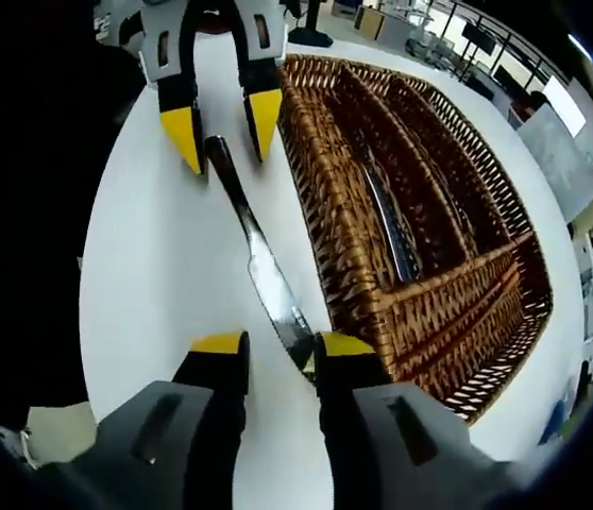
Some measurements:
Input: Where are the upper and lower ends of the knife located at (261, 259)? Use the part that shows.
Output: (212, 136) and (315, 380)
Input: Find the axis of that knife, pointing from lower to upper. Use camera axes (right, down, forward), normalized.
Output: (-0.42, -0.87, 0.26)
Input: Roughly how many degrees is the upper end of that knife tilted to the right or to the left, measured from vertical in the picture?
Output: 23° left
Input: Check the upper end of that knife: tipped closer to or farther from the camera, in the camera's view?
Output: farther
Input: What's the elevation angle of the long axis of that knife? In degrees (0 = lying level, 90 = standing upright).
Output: 0°
